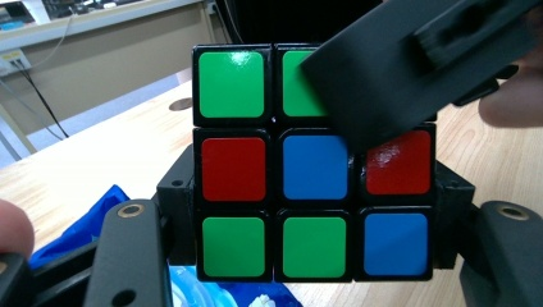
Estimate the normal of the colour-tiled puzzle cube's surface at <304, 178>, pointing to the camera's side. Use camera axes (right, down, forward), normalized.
[-0.06, 0.13, -0.99]
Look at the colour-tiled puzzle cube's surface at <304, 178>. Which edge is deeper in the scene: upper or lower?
the lower edge
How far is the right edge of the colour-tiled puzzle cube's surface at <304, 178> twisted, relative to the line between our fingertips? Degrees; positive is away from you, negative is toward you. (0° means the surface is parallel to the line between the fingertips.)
-3
